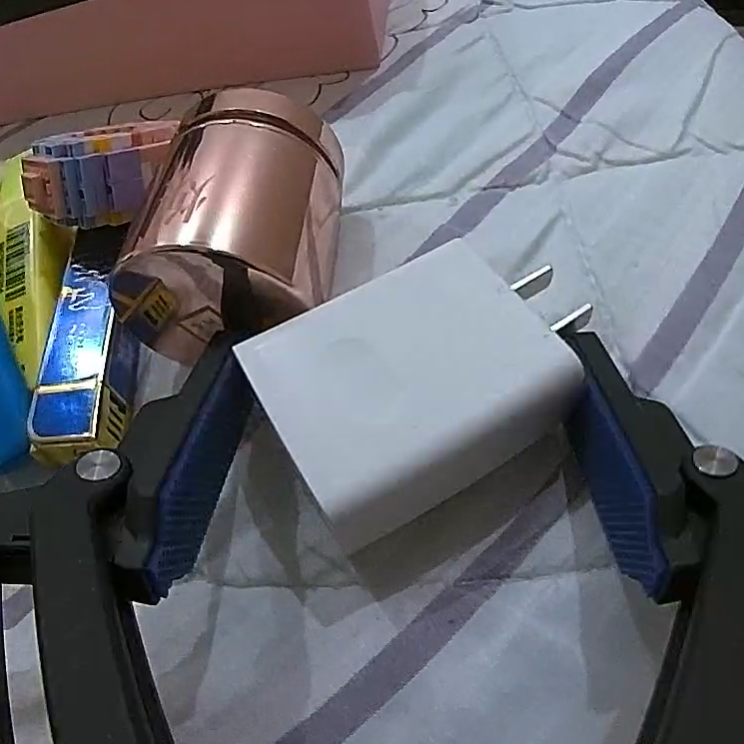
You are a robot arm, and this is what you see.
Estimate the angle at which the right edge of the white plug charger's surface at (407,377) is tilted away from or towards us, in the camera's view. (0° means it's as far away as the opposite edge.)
3° towards us
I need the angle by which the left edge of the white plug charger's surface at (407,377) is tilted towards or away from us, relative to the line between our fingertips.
3° away from us
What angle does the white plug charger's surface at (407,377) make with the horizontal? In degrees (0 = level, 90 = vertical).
4°
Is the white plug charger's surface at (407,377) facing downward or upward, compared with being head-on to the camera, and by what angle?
30° upward
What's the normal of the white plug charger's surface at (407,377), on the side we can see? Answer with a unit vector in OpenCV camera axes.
x=-0.09, y=-0.50, z=-0.86
